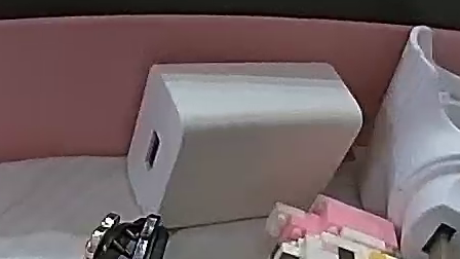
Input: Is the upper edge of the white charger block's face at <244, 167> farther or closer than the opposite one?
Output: Closer
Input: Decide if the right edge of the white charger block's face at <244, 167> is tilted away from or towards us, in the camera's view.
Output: Away from us
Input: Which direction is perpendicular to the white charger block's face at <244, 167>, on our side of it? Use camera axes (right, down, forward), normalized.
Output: x=0.34, y=0.61, z=-0.71
